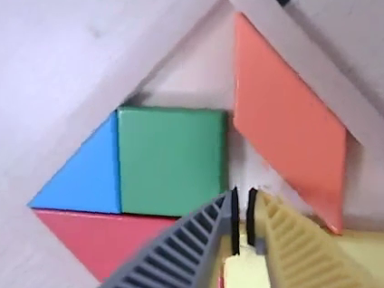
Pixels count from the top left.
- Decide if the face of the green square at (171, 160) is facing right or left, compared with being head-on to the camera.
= left
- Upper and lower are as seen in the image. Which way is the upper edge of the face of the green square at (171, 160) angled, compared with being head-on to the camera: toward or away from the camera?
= toward
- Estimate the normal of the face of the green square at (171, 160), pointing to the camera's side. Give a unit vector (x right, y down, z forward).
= (-0.28, 0.15, -0.95)
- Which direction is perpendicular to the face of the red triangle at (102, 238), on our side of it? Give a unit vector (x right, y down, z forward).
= (-0.30, 0.20, -0.93)
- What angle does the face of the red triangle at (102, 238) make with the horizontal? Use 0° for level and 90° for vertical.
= 3 degrees
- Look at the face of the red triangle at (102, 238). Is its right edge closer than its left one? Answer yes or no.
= yes
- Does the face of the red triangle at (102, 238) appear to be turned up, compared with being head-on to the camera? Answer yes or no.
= no
